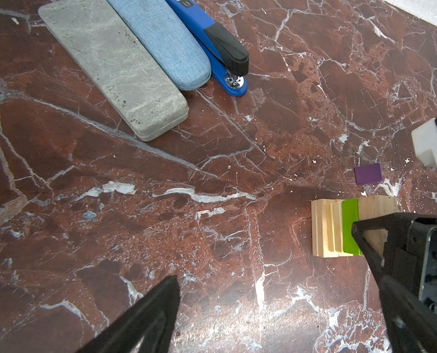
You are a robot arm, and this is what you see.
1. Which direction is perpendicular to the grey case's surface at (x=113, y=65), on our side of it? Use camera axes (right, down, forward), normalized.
(0.06, -0.22, -0.97)
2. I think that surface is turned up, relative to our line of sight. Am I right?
Yes
